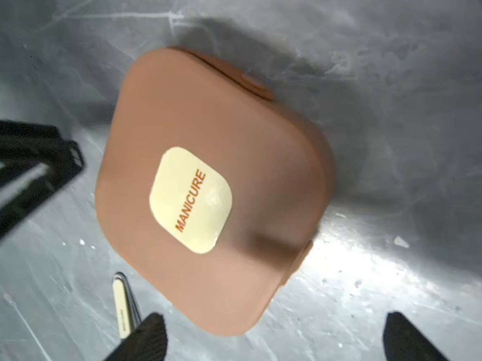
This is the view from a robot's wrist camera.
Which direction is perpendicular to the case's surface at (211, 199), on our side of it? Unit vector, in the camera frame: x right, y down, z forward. (-0.42, 0.21, -0.88)
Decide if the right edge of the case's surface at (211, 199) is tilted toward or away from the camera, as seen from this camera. Toward.
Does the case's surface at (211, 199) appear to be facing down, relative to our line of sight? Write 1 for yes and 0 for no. 1
